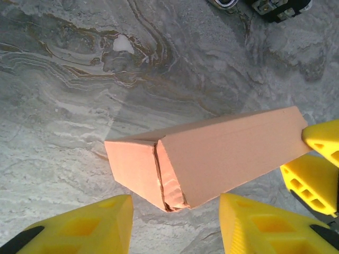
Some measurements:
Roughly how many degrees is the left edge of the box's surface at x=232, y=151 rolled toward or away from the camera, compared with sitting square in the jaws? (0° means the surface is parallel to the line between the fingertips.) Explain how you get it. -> Normal (right, down, forward): x=0.48, y=-0.37, z=-0.79
Line between the fingertips: x=1.00, y=0.00, z=-0.03
Result: 30° toward
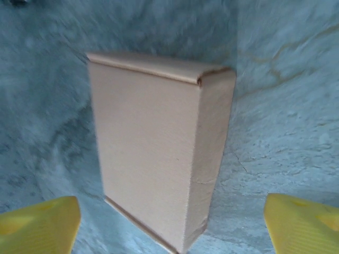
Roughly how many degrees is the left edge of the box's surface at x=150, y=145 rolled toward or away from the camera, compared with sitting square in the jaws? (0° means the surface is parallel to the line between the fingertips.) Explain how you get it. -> Normal (right, down, forward): x=-0.61, y=0.33, z=-0.73
Line between the fingertips: x=1.00, y=-0.02, z=-0.01
Result: 37° away
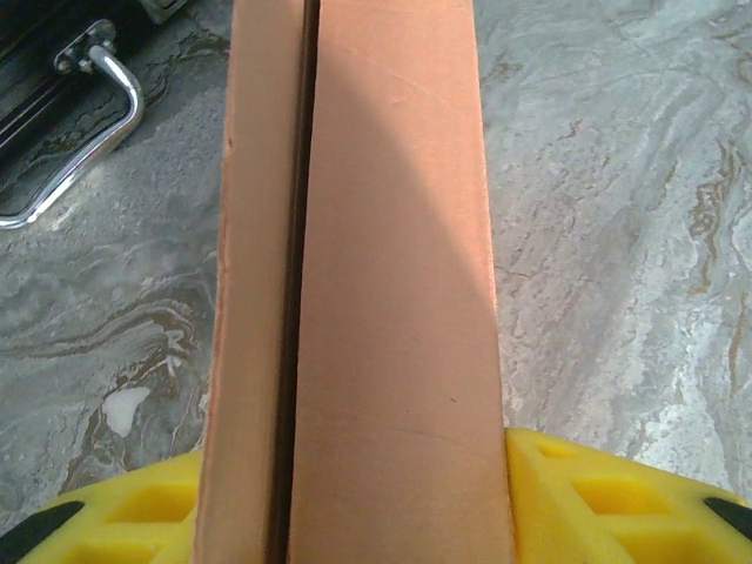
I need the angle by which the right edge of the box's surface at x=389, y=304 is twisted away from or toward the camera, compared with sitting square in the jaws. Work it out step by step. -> Normal (right, down, forward): x=0.09, y=-0.34, z=-0.93
Line between the fingertips: x=1.00, y=0.00, z=-0.03
Result: 7° away
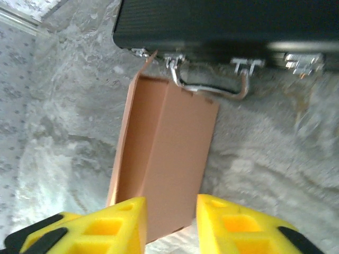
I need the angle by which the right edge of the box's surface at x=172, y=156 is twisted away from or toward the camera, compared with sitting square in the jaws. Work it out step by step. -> Normal (right, down, forward): x=0.75, y=0.20, z=-0.64
Line between the fingertips: x=1.00, y=-0.02, z=-0.01
Result: 48° away
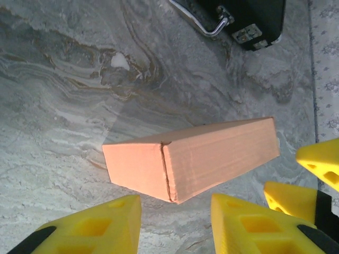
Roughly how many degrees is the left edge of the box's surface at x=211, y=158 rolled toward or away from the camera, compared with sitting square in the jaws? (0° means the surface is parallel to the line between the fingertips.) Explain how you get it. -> Normal (right, down, forward): x=0.62, y=-0.08, z=-0.78
Line between the fingertips: x=1.00, y=0.00, z=-0.03
Result: 40° toward
